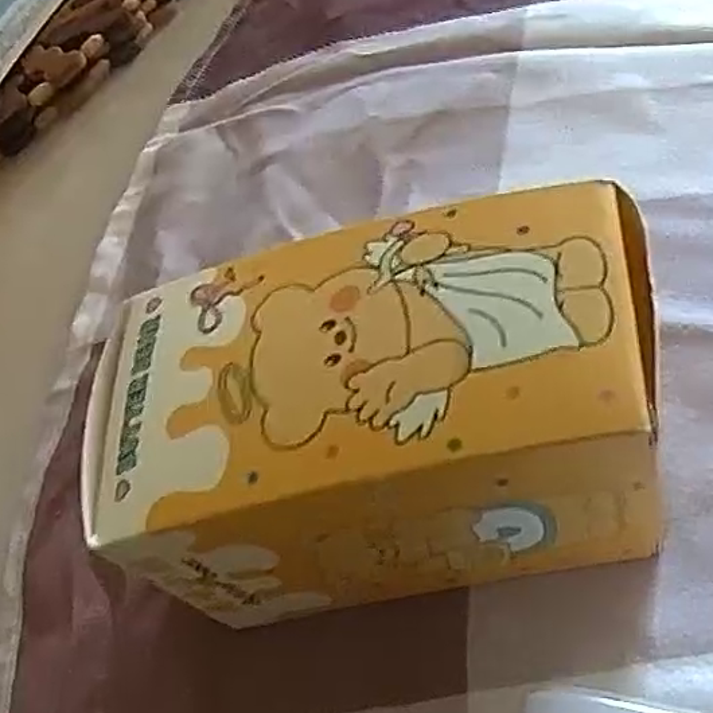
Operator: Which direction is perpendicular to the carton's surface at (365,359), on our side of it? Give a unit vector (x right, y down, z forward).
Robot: (-0.33, -0.54, -0.78)
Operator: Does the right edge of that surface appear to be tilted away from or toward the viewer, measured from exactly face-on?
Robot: toward
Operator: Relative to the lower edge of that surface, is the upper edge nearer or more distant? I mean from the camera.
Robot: more distant
